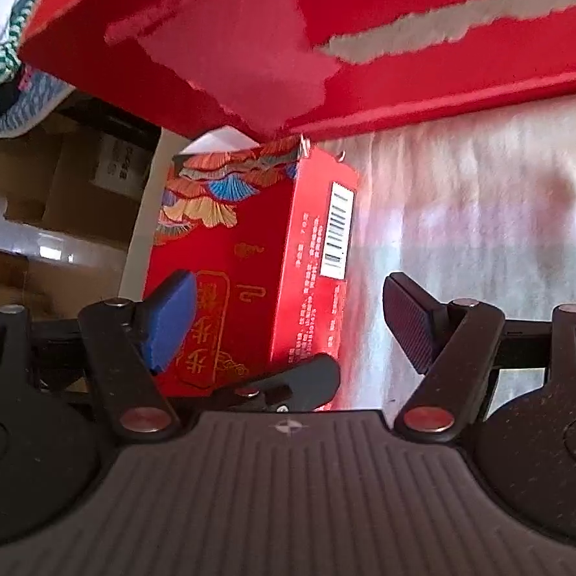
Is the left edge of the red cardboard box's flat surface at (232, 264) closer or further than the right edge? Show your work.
Normal (right, down, forward): x=-0.59, y=-0.13, z=-0.80
Result: Further
